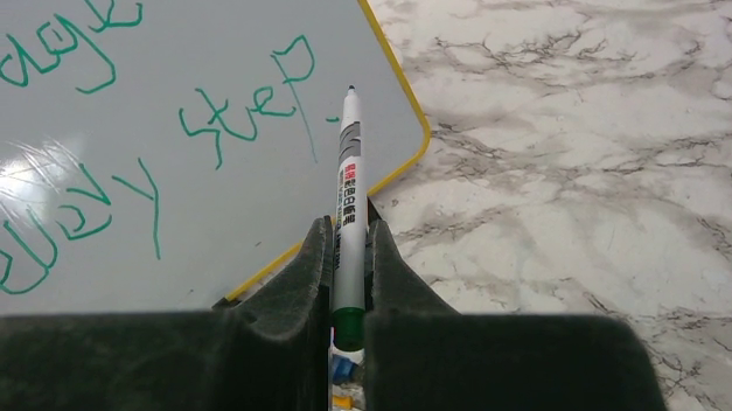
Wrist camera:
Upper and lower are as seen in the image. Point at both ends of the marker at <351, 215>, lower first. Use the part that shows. <350, 350> and <352, 85>
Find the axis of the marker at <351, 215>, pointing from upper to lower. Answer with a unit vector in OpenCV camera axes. [0.02, 0.61, -0.79]
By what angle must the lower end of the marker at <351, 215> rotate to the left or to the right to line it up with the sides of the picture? 0 degrees.
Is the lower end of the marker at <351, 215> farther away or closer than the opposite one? Closer.
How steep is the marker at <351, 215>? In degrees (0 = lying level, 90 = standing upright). 22 degrees.
